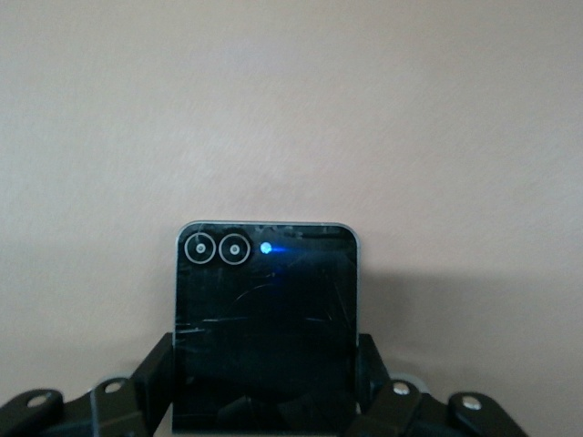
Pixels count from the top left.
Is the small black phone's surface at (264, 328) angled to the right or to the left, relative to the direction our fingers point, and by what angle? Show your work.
Normal (right, down, forward): [0.02, -0.07, -1.00]
Fingers: [0.00, -0.11, 0.99]
Result: 1° to the right
